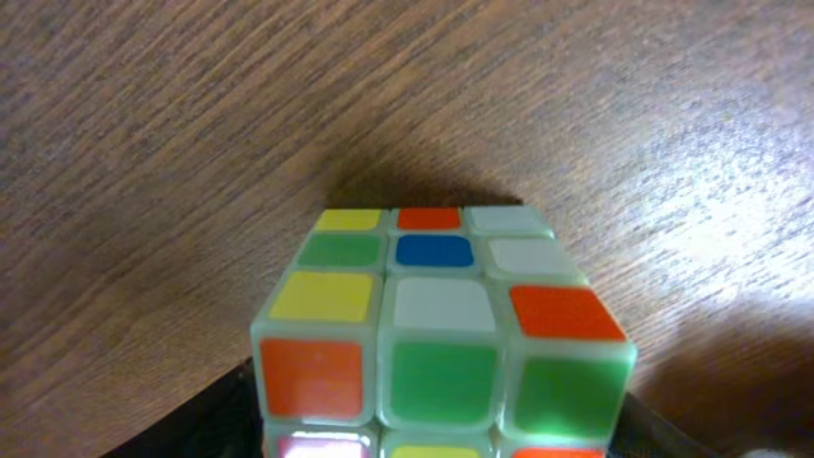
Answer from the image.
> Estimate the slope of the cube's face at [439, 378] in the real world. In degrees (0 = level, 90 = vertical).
5°
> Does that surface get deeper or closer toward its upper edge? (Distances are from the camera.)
Closer
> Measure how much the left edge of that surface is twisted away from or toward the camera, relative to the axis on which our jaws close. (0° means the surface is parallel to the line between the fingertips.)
3° away
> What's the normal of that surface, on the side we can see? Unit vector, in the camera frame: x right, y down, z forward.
[-0.05, 0.30, -0.95]
